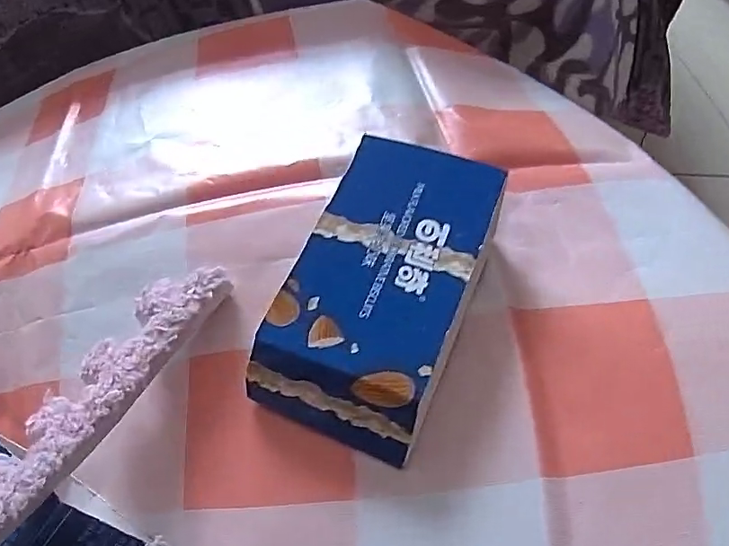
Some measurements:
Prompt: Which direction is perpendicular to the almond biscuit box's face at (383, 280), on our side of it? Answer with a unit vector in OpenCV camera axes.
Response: (-0.13, -0.52, -0.85)

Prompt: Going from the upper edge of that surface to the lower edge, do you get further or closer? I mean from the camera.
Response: Closer.

